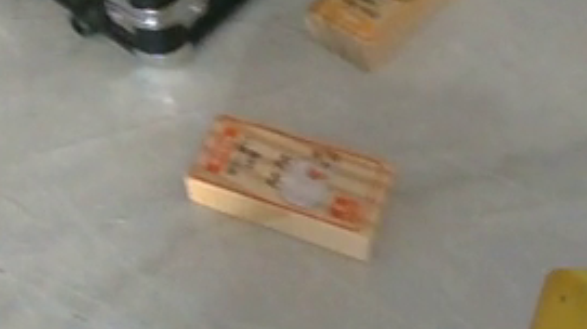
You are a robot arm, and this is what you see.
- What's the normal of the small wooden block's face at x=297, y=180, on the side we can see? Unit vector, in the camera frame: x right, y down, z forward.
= x=0.00, y=-0.55, z=-0.84
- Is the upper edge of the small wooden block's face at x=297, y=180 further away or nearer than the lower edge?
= further away
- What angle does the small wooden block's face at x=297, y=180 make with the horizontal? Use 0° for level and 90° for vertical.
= 1 degree
